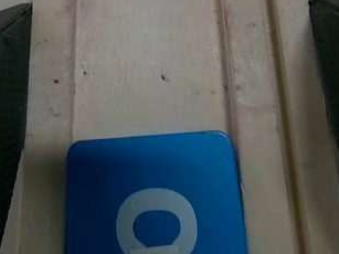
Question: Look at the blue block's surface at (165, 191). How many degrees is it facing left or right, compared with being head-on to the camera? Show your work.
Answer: Normal (right, down, forward): x=0.10, y=-0.06, z=-0.99
Result: Right by 5 degrees

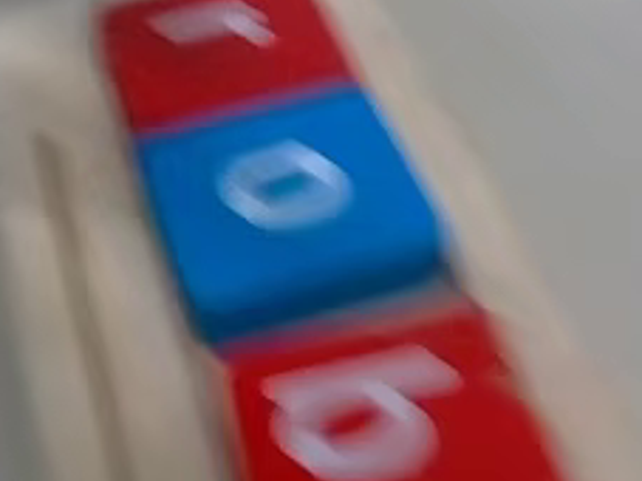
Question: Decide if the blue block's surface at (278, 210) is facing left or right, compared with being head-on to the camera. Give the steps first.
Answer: Normal (right, down, forward): x=-0.07, y=-0.71, z=-0.70
Result: Left

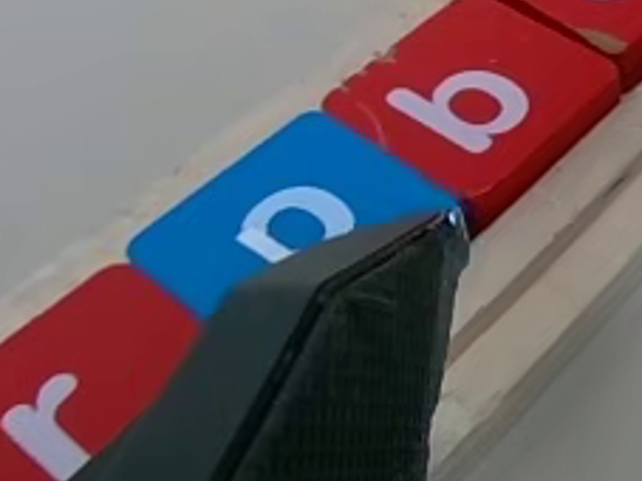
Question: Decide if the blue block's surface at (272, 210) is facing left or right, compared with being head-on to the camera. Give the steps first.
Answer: Normal (right, down, forward): x=-0.26, y=-0.63, z=-0.73
Result: Left

